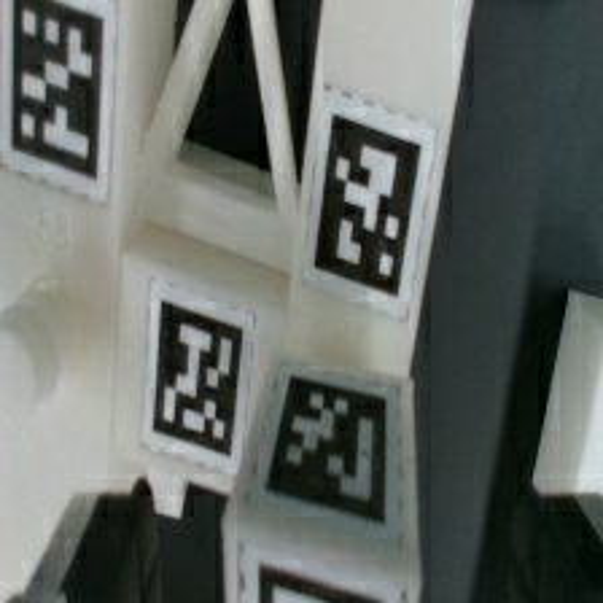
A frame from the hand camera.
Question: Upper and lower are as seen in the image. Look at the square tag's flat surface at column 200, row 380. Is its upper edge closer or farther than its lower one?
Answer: closer

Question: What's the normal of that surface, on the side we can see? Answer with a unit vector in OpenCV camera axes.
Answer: (-0.05, 0.31, -0.95)

